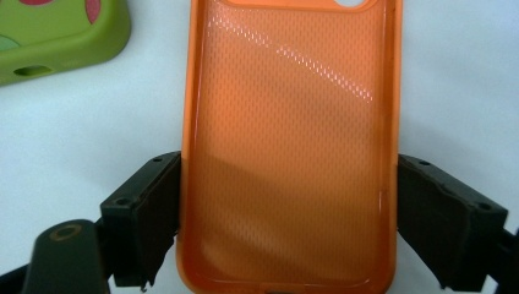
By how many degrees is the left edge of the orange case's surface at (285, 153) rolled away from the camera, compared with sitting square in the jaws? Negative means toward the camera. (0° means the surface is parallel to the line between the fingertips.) 1
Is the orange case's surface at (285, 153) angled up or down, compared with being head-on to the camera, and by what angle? 3° up.
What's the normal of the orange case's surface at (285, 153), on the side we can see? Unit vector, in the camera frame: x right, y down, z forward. [-0.02, -0.07, -1.00]
